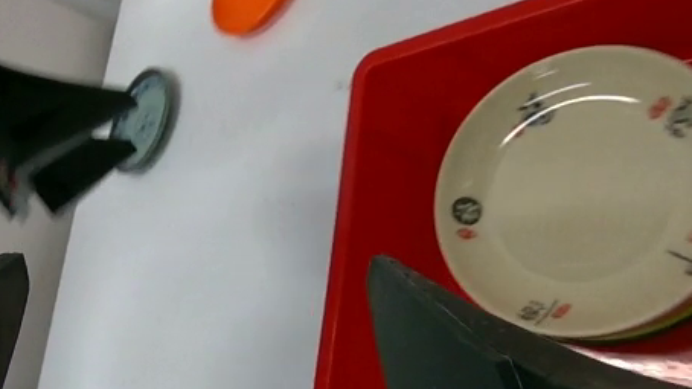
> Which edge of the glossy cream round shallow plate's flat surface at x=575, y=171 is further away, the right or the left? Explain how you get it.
Normal (right, down, forward): (-0.66, -0.19, -0.73)
Result: left
